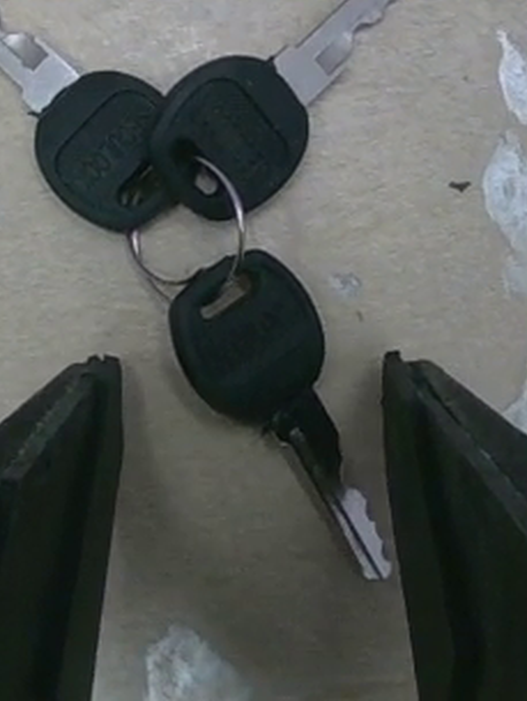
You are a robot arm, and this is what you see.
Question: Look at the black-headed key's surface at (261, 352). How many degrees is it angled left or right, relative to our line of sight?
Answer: right by 5 degrees

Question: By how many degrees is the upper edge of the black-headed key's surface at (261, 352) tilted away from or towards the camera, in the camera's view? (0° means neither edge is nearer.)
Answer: away by 2 degrees

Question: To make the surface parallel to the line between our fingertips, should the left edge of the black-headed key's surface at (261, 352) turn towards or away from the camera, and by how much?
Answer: turn it away from the camera by 5 degrees

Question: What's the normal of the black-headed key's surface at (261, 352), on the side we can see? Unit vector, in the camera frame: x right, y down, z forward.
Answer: [0.09, -0.04, -0.99]

